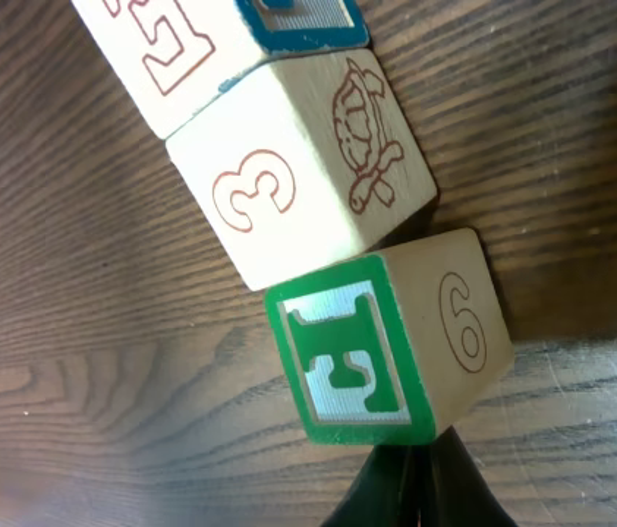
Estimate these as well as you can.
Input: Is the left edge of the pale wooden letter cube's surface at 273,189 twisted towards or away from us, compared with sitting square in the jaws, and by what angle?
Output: away by 24°
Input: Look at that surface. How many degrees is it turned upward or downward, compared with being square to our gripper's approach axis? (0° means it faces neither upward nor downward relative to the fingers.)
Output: 0°
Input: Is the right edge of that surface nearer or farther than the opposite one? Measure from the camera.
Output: nearer
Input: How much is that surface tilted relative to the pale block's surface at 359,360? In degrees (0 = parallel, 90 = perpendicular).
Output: 10°
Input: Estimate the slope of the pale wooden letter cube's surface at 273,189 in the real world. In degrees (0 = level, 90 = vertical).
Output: 4°
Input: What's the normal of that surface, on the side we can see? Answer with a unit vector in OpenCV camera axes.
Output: [-0.58, 0.38, -0.72]
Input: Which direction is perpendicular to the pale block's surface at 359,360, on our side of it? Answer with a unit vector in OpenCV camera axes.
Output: [-0.66, 0.22, -0.72]
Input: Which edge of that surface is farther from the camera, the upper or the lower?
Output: lower
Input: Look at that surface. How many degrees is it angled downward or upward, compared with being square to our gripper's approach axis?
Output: up by 10°
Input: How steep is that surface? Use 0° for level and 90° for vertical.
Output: 13°
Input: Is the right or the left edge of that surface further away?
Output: left
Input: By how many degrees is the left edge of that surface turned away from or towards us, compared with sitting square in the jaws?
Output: away by 29°
